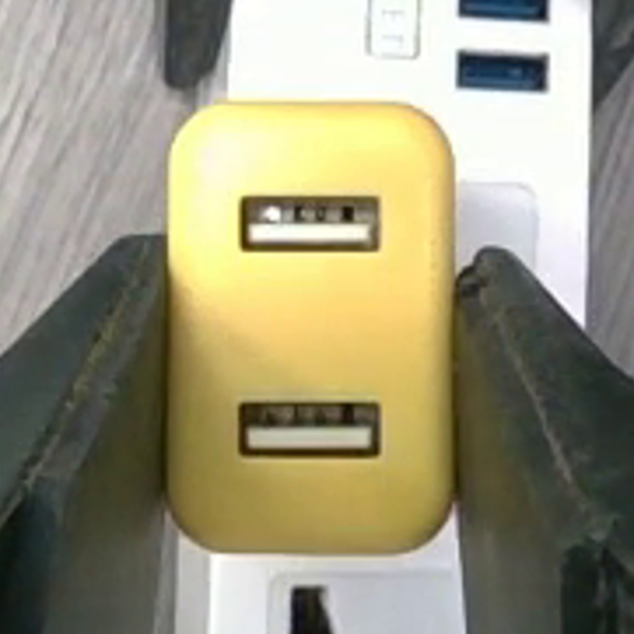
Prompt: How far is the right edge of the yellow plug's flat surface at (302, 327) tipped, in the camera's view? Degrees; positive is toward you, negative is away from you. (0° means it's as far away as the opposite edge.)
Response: -1

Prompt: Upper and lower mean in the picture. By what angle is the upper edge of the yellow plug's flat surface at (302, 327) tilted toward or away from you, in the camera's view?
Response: Toward me by 6 deg.

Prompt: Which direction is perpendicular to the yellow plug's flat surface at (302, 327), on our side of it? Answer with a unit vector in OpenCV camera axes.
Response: x=0.02, y=0.10, z=-0.99

